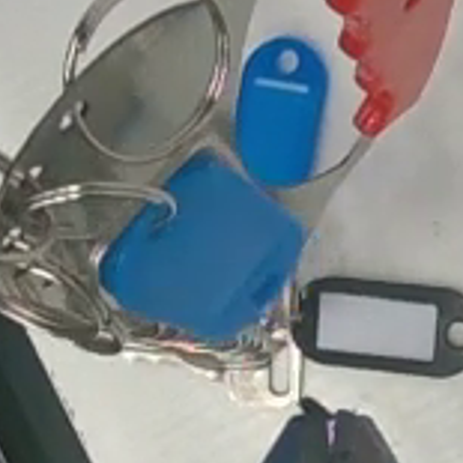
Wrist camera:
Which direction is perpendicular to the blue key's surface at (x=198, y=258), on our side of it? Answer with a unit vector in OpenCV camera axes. [0.64, 0.43, -0.64]
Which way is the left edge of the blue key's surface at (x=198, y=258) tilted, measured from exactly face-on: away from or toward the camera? Toward.
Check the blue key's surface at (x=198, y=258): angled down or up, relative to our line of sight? Down.
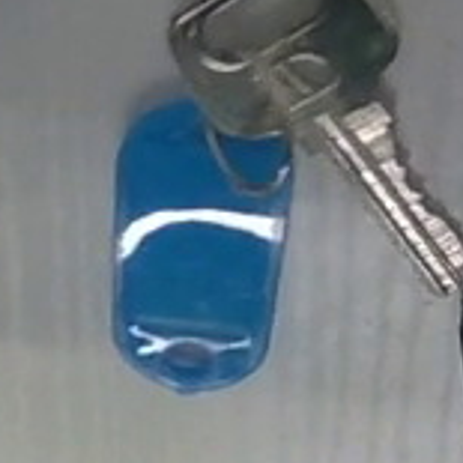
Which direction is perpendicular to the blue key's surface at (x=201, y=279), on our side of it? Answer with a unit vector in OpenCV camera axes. [-0.13, 0.58, -0.81]
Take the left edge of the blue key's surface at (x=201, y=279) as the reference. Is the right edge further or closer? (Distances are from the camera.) Closer.
